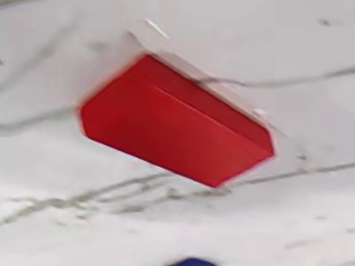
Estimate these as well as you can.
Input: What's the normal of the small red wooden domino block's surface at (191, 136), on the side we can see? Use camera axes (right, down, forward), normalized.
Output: [0.16, 0.83, -0.54]
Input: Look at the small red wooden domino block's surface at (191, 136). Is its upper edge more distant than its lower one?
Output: Nope
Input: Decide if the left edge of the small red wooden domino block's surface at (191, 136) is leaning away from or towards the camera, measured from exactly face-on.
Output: Towards
